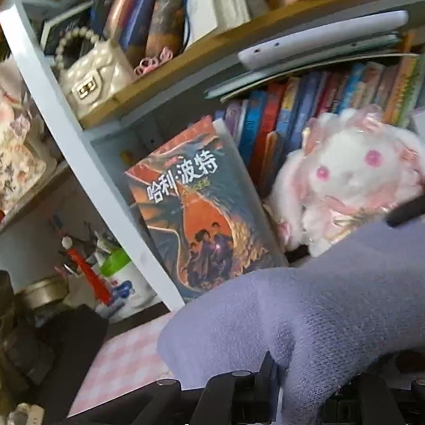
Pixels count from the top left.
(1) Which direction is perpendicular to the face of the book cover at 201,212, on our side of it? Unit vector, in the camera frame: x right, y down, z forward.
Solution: x=-0.49, y=0.22, z=-0.84
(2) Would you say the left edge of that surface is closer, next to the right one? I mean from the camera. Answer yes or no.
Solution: no
